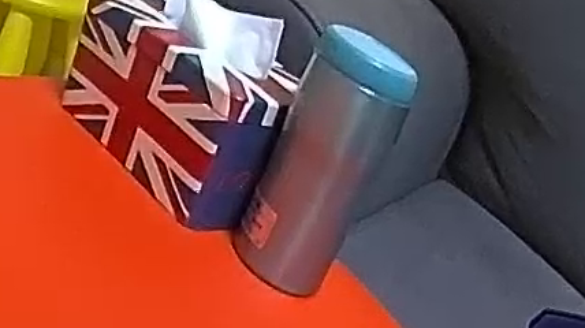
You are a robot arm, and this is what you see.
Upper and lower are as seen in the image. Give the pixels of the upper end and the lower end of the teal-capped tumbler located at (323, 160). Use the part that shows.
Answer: (375, 37) and (264, 280)
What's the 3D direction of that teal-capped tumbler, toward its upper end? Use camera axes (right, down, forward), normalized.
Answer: (0.43, -0.84, -0.31)
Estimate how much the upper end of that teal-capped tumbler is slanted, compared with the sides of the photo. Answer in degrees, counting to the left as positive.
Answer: -25
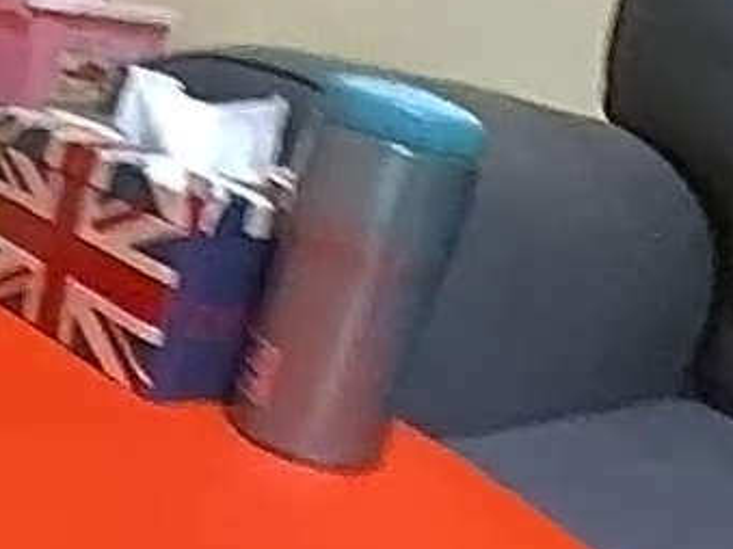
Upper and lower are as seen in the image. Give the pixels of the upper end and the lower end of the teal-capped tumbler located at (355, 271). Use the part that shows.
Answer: (407, 83) and (302, 461)
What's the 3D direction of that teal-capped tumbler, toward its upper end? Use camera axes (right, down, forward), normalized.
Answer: (0.27, -0.94, -0.21)
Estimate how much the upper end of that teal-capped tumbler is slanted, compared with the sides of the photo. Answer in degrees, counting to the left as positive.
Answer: -16
